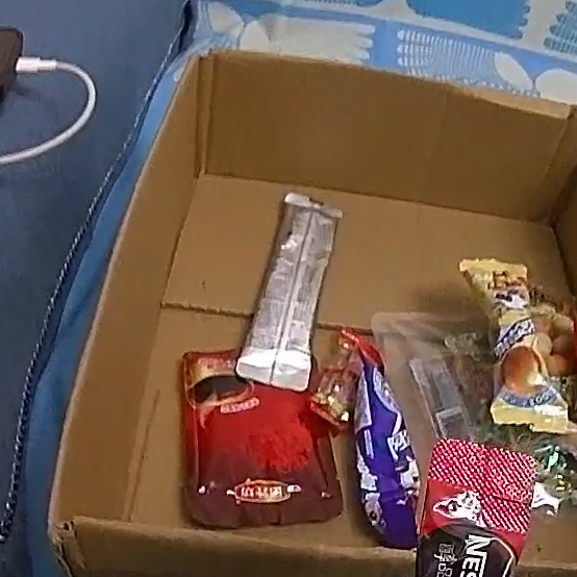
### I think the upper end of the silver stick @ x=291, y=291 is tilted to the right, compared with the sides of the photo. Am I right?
yes

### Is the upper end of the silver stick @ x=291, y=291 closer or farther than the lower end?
farther

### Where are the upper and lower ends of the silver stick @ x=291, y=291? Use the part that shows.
x=316, y=198 and x=269, y=386

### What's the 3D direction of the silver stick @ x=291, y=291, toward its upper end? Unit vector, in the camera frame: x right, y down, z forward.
[0.17, -0.69, 0.70]

